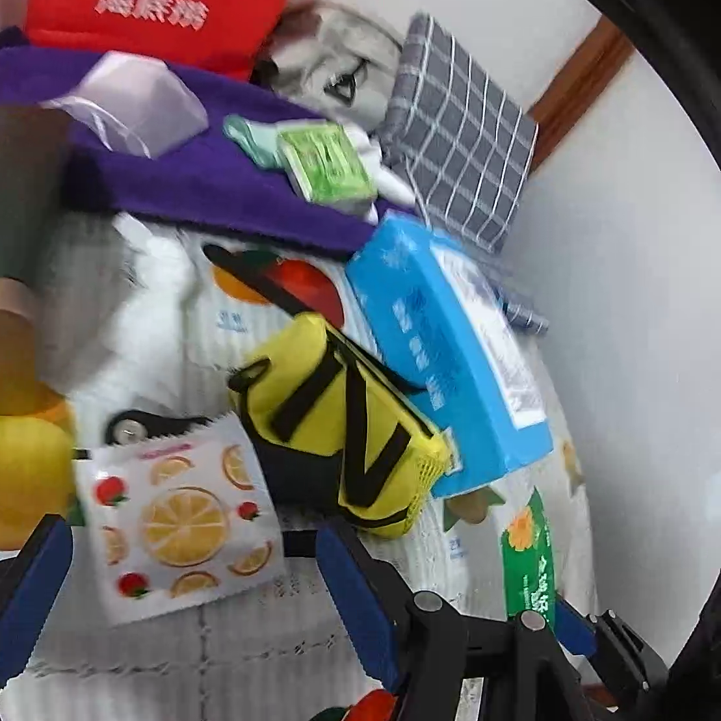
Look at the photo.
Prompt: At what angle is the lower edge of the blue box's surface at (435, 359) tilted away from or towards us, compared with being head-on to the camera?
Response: 1° away.

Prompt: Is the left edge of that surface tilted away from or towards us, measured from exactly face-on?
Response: Away.

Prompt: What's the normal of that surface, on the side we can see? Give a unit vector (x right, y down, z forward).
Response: [-0.73, 0.03, -0.69]

